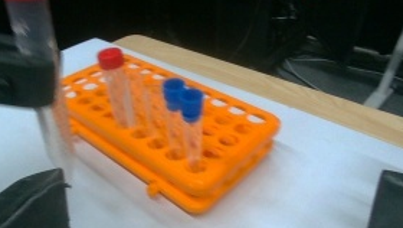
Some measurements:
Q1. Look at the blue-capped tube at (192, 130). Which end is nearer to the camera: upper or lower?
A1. the upper end

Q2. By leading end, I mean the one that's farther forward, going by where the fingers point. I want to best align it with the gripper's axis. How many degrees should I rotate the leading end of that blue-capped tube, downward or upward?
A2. turn it upward by 58°

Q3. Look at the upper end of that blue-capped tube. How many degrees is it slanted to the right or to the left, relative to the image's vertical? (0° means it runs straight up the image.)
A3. to the left by 3°

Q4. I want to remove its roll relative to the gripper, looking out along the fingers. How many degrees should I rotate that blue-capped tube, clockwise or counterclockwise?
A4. turn it clockwise by 4°

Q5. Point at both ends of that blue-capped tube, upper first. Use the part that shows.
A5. (190, 88) and (194, 171)

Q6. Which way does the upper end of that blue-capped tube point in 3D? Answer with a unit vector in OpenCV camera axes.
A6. x=-0.02, y=-0.76, z=-0.65

